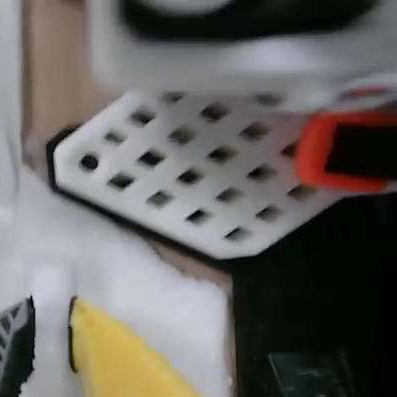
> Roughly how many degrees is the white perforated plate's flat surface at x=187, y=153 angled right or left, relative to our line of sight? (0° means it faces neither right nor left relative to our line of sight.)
5° right
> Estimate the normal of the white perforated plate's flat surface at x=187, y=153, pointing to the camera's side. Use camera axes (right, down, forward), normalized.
(0.12, 0.13, -0.98)
